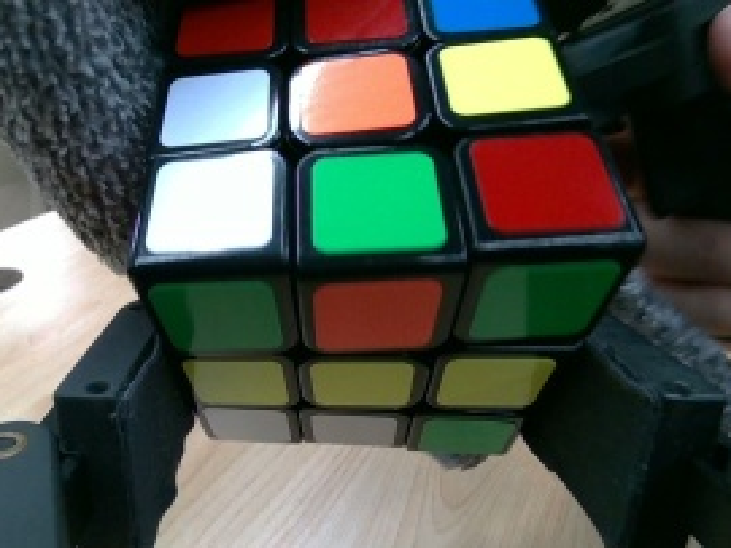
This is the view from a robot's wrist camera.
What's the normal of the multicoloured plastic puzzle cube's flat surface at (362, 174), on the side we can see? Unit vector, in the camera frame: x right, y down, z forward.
[-0.03, -0.50, -0.87]
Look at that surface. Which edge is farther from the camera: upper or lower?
Upper
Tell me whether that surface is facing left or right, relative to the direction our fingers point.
Left
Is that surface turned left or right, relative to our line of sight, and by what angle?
3 deg left
